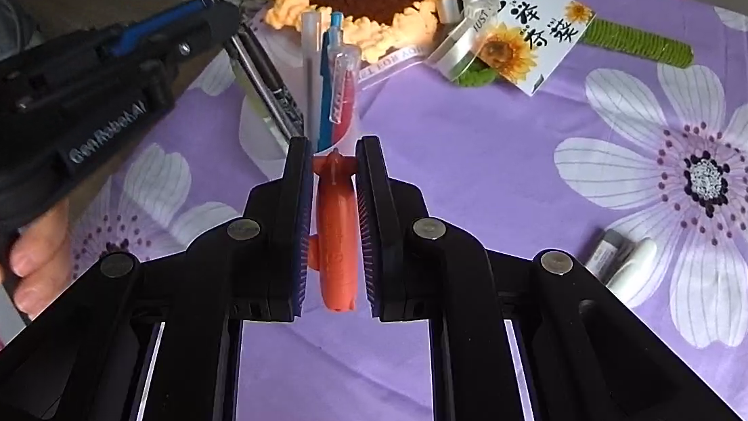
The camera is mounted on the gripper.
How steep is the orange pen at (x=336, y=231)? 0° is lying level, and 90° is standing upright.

36°

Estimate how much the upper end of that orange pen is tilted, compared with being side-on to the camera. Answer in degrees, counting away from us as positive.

-17

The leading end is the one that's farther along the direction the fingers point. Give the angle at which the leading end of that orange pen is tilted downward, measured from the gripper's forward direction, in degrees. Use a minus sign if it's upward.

-65

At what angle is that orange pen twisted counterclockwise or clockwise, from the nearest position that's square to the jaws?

4° counterclockwise

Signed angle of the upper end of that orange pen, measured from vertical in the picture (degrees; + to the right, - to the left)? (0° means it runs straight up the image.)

-4

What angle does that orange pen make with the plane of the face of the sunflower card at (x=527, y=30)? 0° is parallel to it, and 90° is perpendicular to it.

28°

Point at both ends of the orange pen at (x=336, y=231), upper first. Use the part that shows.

(x=331, y=150) and (x=341, y=311)

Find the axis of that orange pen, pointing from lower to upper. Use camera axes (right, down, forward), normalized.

(-0.06, -0.97, -0.24)

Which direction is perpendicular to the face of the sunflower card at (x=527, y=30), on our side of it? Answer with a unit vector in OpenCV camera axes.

(-0.15, -0.24, -0.96)

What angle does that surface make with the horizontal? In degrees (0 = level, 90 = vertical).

8°

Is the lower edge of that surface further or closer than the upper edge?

Closer

